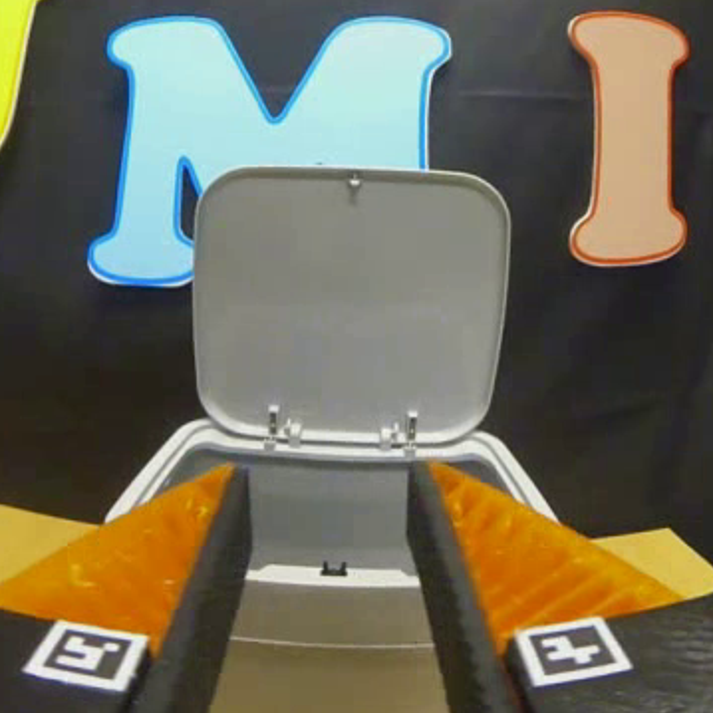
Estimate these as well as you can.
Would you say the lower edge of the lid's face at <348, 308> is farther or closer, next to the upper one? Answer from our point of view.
Farther.
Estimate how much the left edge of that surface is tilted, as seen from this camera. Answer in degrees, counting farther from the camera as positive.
-1
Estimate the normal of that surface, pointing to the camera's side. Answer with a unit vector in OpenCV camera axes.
[0.02, 0.38, -0.92]
